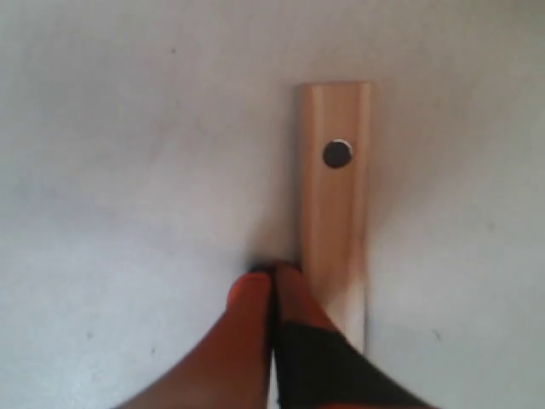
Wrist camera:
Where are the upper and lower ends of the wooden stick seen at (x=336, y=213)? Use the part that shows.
(x=335, y=83) and (x=338, y=350)

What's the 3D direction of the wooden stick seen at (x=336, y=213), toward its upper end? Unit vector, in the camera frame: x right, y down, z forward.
(-0.06, -0.94, -0.35)

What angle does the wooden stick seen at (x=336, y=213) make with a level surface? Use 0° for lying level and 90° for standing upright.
2°

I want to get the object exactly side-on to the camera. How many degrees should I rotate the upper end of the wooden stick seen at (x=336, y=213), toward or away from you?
turn it away from me by 24°

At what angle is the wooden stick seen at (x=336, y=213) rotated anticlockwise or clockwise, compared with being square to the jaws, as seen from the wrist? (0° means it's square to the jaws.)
anticlockwise by 4°

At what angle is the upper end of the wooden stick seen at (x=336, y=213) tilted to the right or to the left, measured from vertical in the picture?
to the left by 1°

